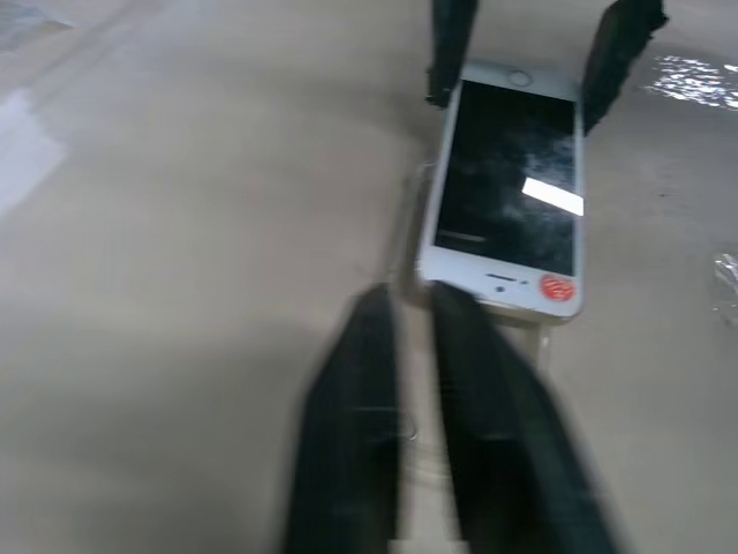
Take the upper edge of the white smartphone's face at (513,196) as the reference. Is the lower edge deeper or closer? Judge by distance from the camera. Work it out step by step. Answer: Normal (right, down, forward): [0.00, -0.44, -0.90]
Result: closer
